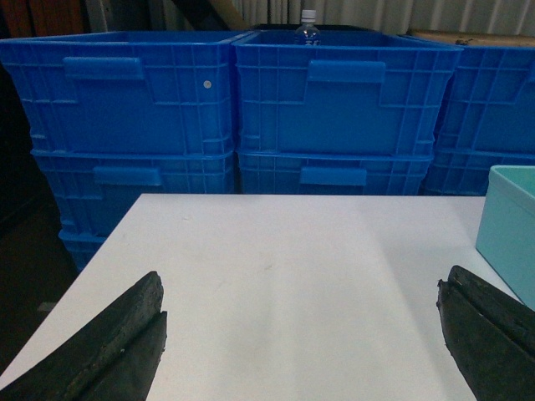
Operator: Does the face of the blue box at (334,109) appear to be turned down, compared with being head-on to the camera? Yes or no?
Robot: Yes
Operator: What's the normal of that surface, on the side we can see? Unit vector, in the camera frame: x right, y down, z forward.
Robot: [-0.05, 0.53, -0.85]
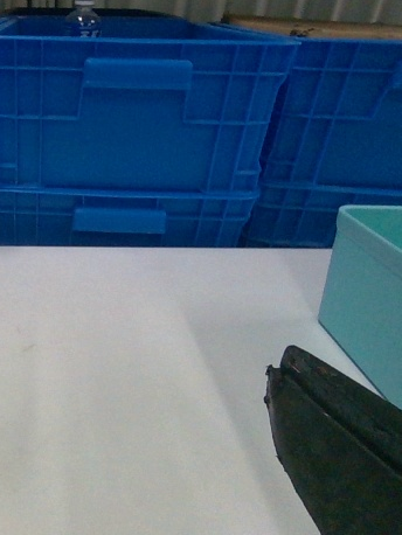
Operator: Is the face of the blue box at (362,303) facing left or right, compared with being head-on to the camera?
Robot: Left
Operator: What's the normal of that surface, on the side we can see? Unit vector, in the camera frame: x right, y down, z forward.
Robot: [-0.96, 0.07, -0.28]
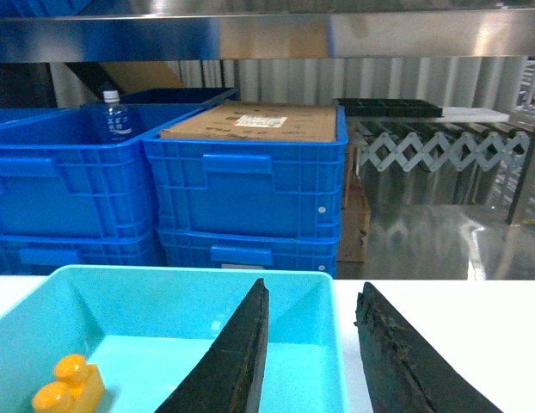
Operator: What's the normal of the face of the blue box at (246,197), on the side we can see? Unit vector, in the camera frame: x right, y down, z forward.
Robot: [-0.17, 0.43, -0.89]
